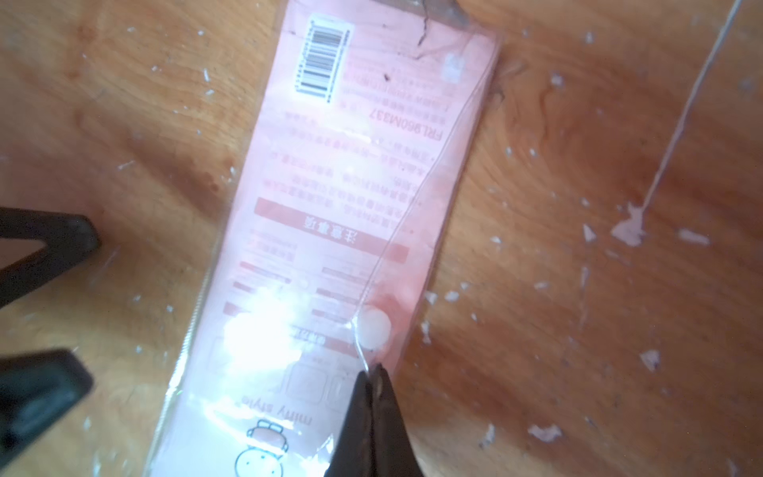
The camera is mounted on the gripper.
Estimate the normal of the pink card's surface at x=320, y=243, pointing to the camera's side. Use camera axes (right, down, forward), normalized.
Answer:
x=-0.06, y=0.02, z=-1.00
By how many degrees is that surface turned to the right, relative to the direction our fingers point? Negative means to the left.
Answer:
-5
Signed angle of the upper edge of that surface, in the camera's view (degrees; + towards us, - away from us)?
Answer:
2
